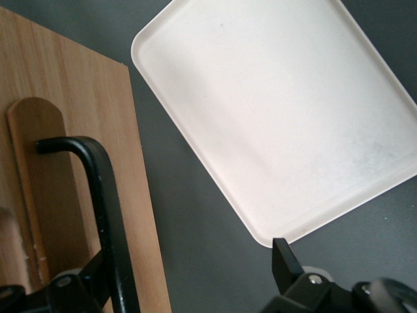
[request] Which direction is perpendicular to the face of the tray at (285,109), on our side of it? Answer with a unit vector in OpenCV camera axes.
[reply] [-0.24, 0.12, -0.96]
